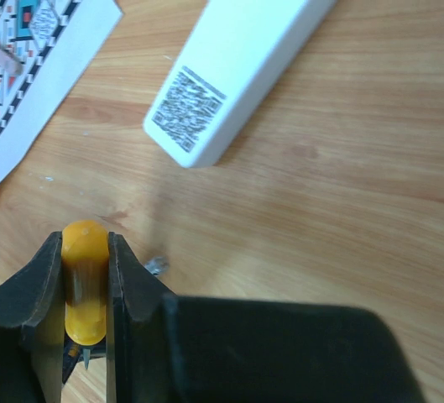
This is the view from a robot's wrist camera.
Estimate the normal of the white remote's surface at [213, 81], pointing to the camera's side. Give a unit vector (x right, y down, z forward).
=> x=-0.47, y=0.13, z=-0.88
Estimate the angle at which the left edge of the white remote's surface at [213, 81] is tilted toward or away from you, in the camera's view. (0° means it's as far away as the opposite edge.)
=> away by 30°
